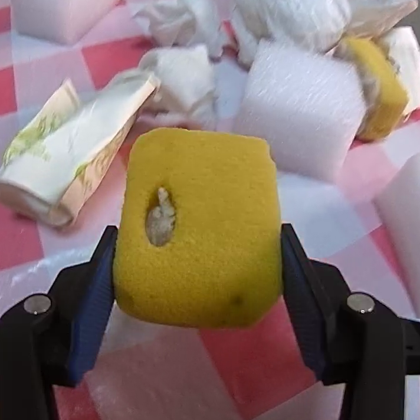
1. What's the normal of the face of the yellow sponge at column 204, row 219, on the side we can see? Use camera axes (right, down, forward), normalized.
x=0.08, y=-0.36, z=-0.93
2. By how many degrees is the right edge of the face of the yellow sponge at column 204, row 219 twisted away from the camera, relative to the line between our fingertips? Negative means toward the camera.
2
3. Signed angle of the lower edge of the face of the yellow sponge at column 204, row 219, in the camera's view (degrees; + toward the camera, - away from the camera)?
20
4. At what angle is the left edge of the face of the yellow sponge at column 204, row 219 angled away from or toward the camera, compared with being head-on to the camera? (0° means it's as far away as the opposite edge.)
4° toward the camera.
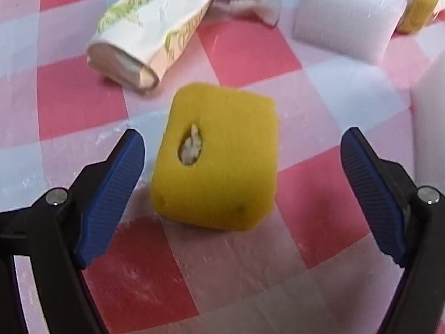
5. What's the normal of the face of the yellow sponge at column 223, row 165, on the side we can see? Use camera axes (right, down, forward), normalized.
x=0.10, y=-0.27, z=-0.96
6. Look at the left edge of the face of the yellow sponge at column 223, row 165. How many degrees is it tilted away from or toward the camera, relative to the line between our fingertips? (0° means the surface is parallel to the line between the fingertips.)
8° toward the camera.
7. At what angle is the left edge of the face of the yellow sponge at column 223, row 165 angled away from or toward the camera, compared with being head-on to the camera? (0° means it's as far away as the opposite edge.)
6° toward the camera.
